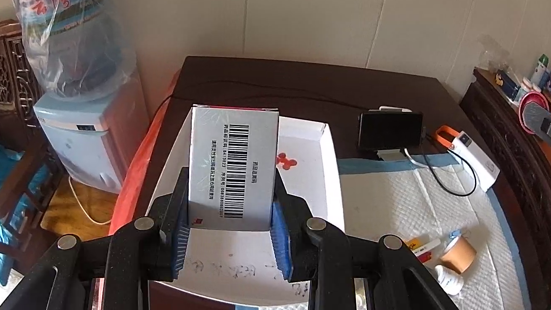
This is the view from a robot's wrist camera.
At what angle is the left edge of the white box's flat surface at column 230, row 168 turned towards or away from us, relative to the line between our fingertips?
2° towards

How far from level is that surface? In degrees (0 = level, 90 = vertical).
53°

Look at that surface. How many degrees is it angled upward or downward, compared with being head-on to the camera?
14° down

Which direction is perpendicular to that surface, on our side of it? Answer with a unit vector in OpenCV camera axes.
[0.23, 0.20, -0.95]

